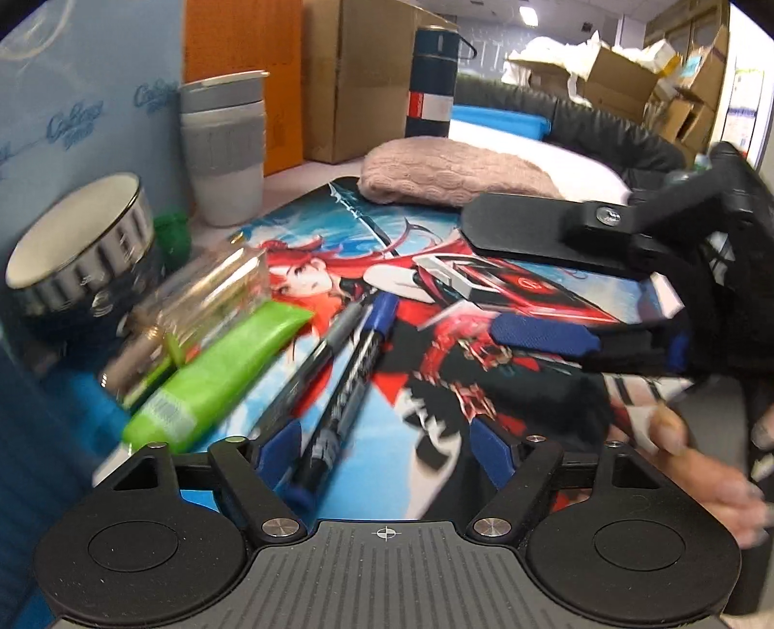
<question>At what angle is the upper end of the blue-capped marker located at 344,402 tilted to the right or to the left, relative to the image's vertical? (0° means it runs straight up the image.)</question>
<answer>right by 24 deg</answer>
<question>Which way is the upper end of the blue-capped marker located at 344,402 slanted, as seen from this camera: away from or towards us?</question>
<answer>away</answer>
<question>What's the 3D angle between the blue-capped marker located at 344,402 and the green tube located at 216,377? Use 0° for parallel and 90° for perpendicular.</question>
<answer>9 deg</answer>
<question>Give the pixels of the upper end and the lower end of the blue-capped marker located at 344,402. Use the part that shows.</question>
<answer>392,294 and 297,510</answer>
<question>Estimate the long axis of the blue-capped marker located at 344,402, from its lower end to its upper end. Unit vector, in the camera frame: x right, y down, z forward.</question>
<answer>x=0.26, y=-0.60, z=0.76</answer>
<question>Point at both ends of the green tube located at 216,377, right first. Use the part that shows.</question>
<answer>301,299 and 137,458</answer>
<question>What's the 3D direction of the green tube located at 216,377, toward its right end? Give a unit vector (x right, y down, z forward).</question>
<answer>x=0.36, y=-0.49, z=0.79</answer>
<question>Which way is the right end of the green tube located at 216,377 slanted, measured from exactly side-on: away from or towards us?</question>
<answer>away</answer>
